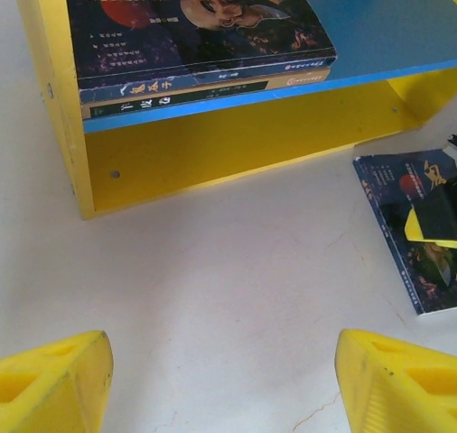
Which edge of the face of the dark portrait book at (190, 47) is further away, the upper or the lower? the upper edge
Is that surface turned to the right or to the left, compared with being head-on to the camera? right
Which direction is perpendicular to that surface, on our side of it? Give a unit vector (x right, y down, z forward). x=0.31, y=-0.33, z=-0.89
